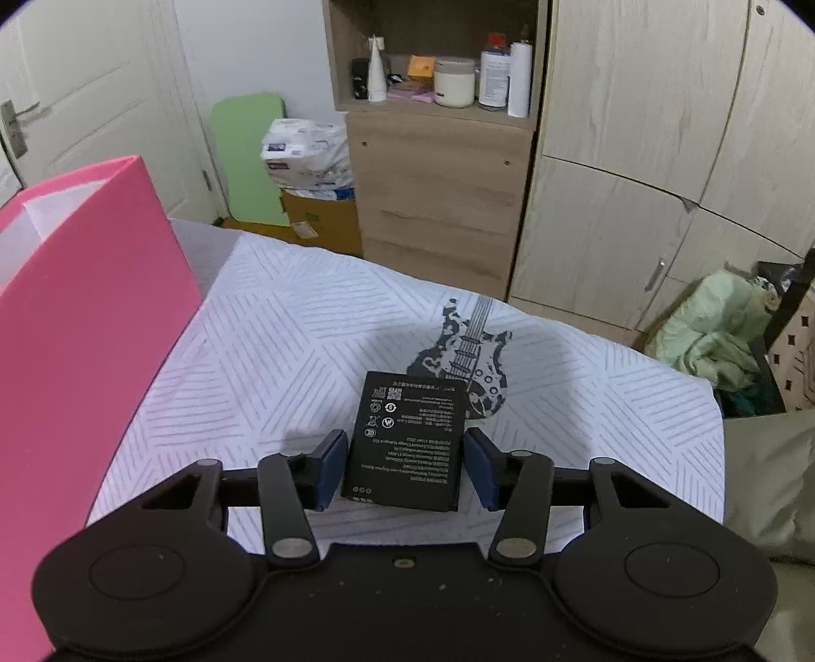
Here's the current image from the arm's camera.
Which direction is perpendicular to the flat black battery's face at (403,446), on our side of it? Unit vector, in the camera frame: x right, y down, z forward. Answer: (-0.07, -0.54, -0.84)
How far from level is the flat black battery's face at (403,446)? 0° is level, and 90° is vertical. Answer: 8 degrees
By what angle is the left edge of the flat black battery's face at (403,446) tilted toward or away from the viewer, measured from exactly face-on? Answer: 5 degrees away
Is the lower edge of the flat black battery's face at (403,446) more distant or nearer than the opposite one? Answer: Nearer
